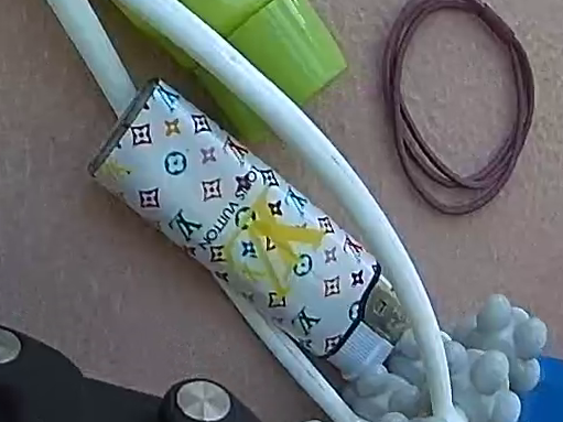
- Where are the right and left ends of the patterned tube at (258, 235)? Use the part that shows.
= (388, 355) and (120, 118)
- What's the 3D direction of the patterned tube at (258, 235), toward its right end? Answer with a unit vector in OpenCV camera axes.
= [0.71, 0.60, 0.37]
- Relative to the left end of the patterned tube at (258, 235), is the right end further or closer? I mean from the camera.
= Further.
